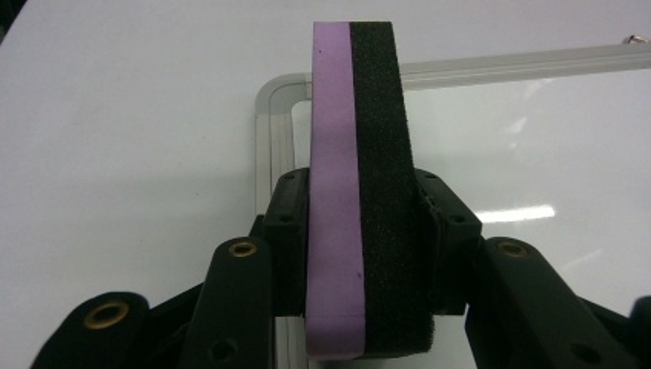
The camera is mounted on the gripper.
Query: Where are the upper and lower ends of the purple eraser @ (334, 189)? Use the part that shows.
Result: (331, 23) and (338, 359)
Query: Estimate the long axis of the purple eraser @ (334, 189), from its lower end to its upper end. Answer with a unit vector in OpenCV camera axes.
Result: [-0.01, -0.92, 0.40]
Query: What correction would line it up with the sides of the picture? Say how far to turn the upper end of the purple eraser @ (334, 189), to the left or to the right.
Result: Turn it 1° to the right
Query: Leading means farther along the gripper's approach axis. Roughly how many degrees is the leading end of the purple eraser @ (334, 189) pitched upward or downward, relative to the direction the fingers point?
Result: 49° upward
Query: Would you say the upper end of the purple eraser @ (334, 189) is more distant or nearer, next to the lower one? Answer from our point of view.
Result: More distant
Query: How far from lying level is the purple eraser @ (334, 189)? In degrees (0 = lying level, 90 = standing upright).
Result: 5°
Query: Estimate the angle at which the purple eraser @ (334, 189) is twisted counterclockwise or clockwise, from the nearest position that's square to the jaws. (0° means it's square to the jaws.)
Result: 1° counterclockwise
